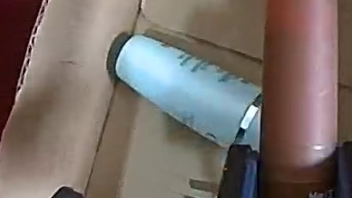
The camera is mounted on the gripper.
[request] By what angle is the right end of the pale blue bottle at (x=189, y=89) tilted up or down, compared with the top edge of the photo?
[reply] 29 deg down
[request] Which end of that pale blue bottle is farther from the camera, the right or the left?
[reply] left
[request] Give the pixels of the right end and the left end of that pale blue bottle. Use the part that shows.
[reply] (x=266, y=131) and (x=112, y=46)
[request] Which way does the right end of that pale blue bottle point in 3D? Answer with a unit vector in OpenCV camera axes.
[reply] (0.81, 0.45, -0.39)
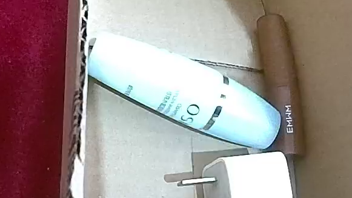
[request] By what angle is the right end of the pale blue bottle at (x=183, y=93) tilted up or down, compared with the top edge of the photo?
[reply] 23 deg down
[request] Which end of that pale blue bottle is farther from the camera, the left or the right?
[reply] right
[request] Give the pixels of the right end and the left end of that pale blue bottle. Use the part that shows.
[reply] (x=277, y=136) and (x=87, y=53)
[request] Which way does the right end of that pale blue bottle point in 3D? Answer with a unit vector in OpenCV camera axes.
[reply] (0.90, 0.38, 0.20)
